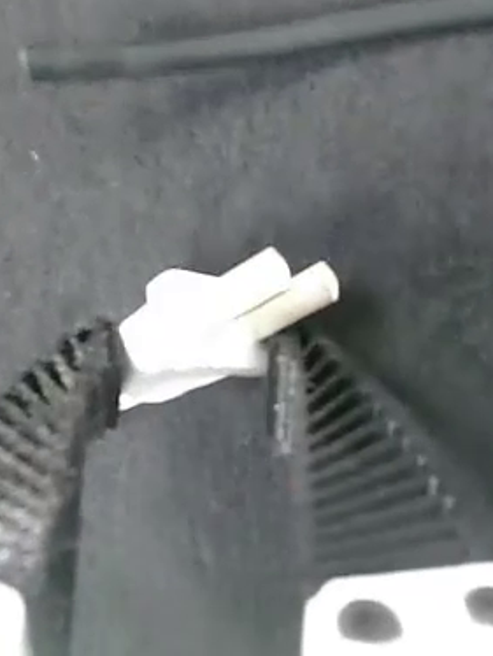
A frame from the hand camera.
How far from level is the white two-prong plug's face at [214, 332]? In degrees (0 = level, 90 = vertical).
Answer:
18 degrees
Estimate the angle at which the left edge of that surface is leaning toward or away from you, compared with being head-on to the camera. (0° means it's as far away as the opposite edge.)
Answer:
away by 2 degrees
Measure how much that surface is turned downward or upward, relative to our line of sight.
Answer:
down by 6 degrees
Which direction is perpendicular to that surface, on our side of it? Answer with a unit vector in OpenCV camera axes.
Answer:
[0.00, 0.11, -0.99]
